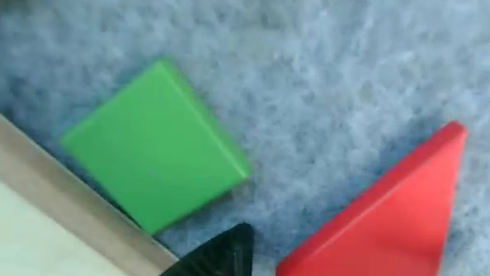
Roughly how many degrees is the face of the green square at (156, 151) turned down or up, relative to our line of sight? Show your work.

Normal (right, down, forward): [-0.11, 0.35, -0.93]
Result: 24 degrees down.

